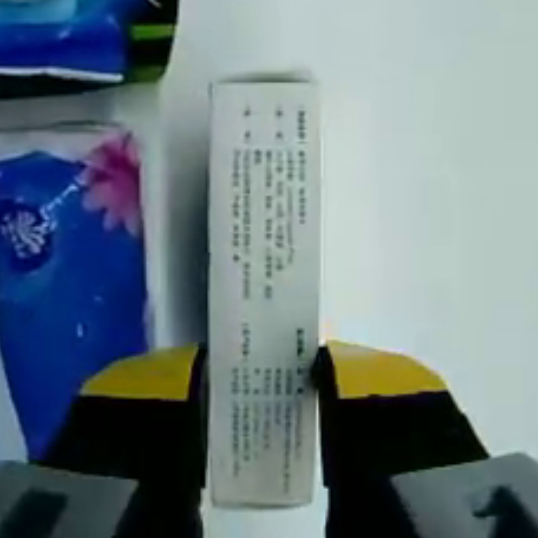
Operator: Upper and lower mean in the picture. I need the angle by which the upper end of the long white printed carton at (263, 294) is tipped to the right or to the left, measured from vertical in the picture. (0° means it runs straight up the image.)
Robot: 1 degree to the right
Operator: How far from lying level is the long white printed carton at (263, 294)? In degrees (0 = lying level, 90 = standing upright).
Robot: 11 degrees
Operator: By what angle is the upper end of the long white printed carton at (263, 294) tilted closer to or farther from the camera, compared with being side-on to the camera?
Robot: 2 degrees farther from the camera
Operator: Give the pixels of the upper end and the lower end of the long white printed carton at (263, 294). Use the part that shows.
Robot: (267, 76) and (258, 510)
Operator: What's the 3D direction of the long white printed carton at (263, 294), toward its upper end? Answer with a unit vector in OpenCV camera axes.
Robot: x=0.02, y=-1.00, z=0.08
